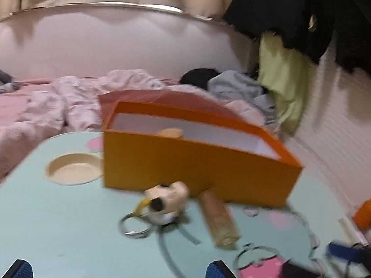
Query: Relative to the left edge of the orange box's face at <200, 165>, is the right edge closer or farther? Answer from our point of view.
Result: farther
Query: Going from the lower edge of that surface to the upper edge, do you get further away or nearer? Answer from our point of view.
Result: nearer
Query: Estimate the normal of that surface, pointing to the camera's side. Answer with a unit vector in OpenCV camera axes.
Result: [0.16, 0.40, -0.90]
